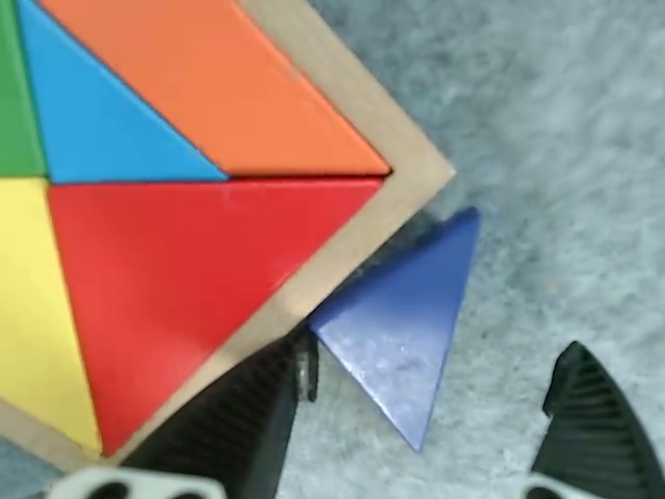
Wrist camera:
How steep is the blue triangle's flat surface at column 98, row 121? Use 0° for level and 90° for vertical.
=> 1 degree.
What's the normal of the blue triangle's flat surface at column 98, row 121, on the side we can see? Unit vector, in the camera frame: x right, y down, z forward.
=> x=0.03, y=0.31, z=-0.95
